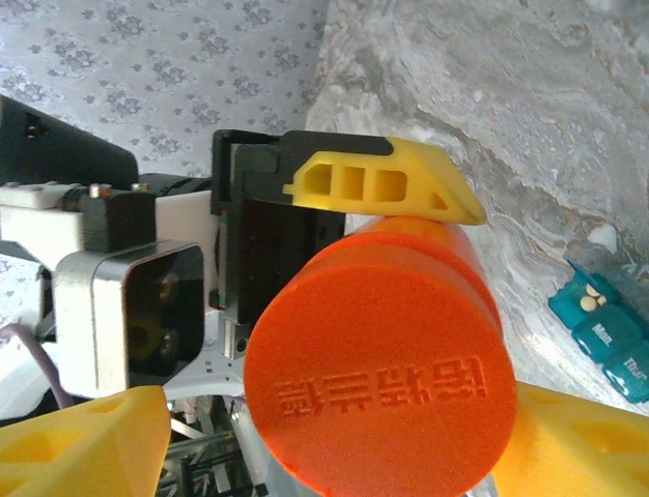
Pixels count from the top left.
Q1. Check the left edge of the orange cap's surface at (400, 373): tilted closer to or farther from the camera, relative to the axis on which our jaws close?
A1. farther

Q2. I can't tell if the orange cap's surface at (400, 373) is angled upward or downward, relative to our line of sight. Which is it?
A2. down

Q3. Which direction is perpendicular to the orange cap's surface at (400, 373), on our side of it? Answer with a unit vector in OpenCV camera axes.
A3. [-0.19, 0.24, -0.95]

